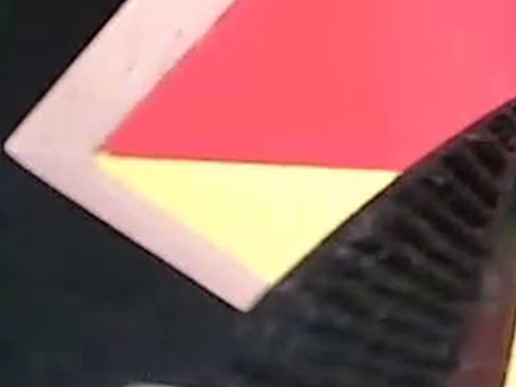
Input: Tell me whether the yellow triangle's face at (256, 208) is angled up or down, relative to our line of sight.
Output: down
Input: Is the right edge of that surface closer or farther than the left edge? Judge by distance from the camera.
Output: closer
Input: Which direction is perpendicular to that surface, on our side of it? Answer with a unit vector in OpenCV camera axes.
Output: [-0.35, 0.67, -0.65]
